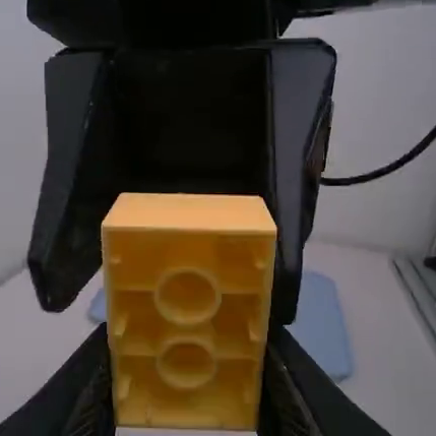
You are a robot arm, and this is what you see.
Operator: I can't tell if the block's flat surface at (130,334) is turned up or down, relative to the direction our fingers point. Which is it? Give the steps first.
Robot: Normal (right, down, forward): x=0.07, y=0.30, z=-0.95
Fingers: x=-0.07, y=-0.49, z=0.87
Result: Up
